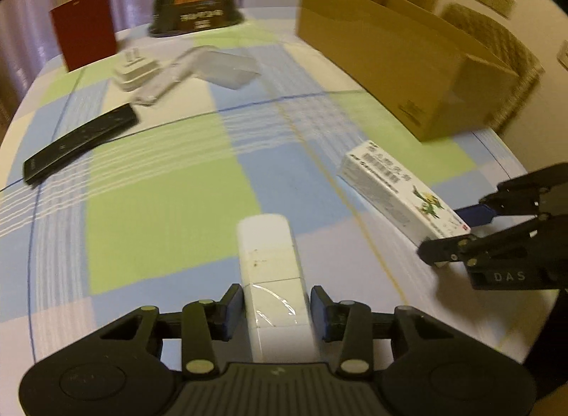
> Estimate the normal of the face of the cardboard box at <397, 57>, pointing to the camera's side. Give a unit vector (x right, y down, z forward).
[-0.90, 0.32, -0.30]
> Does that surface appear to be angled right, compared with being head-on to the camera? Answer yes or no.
No
